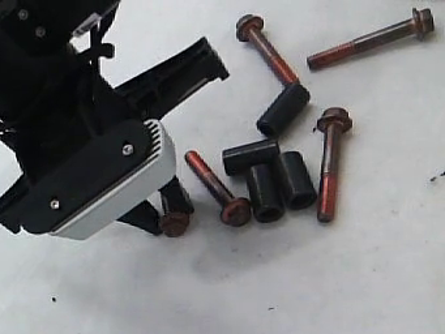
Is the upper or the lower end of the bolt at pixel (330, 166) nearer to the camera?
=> lower
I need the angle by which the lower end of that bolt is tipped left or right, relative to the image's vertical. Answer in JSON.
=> {"direction": "left", "degrees": 5}
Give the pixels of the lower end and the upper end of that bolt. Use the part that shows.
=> (326, 222) and (335, 108)
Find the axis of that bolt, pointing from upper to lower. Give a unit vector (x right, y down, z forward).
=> (-0.09, 0.85, -0.52)
